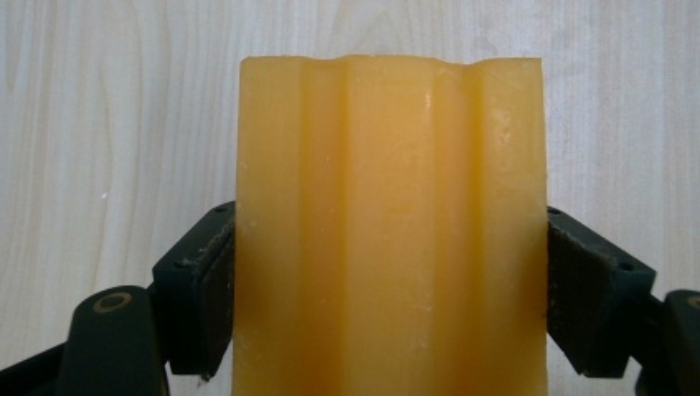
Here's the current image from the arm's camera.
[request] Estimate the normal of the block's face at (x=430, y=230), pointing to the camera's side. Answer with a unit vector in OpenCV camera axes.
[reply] [0.07, -0.03, -1.00]
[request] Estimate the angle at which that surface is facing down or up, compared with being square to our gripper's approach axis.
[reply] up by 19 degrees
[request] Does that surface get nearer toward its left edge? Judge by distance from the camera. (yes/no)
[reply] yes
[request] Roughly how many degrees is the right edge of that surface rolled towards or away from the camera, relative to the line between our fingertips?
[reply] away by 4 degrees
